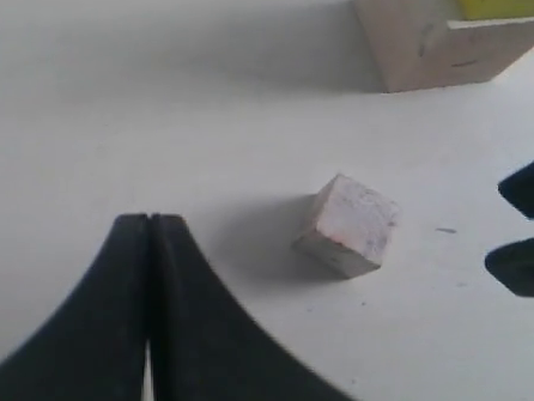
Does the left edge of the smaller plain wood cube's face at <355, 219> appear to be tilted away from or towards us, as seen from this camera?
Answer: towards us
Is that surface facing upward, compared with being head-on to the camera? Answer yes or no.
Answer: yes
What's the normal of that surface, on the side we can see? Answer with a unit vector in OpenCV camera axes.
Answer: [0.25, -0.30, -0.92]
